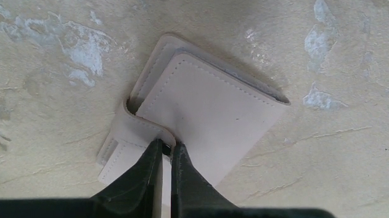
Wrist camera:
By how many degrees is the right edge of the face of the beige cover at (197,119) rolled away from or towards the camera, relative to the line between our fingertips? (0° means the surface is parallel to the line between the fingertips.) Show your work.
Normal (right, down, forward): [0.06, 0.63, -0.78]
Line between the fingertips: [1.00, 0.01, 0.05]
Result: away from the camera by 1 degree

